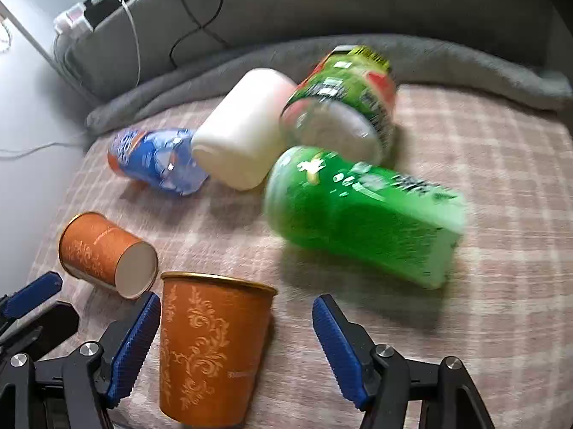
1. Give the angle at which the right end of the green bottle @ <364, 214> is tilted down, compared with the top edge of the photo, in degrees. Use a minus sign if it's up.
20
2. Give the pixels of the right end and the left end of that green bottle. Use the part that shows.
<457, 251> and <267, 183>
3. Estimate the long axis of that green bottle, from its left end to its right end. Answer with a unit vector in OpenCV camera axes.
[0.88, 0.31, -0.36]
